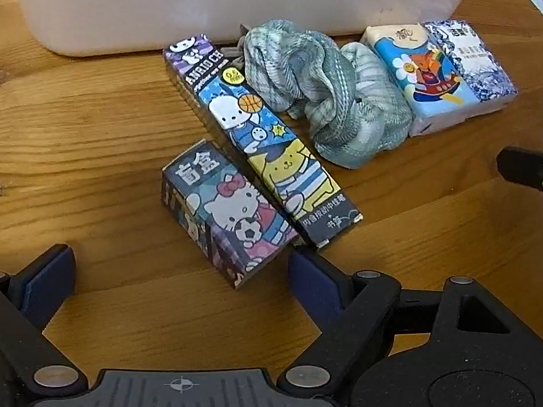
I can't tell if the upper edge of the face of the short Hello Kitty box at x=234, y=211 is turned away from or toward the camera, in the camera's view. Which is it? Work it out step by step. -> Normal (right, down, forward): (0.22, -0.40, -0.89)
Result: away
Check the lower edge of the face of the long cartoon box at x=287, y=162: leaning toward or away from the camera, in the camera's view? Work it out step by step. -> Normal (right, down, forward): (0.19, -0.37, -0.91)
Result: toward
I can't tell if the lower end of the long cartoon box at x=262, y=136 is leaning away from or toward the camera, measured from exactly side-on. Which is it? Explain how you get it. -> Ends: lower x=343, y=236; upper x=177, y=39
Axis, upper to lower (right, down, forward): (0.60, 0.77, -0.21)
Result: toward
